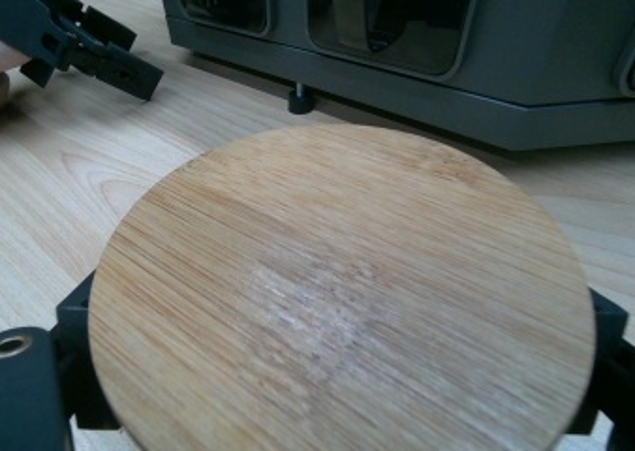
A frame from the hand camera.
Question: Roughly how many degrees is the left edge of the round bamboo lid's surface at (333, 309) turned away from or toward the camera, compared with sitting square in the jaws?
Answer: 4° away

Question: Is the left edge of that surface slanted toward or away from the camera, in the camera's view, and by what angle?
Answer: 3° toward

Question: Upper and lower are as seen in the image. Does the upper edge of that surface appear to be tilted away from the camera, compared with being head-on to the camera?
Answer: Yes

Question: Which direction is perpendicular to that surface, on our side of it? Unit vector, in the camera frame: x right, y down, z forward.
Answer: (0.00, -0.71, -0.71)

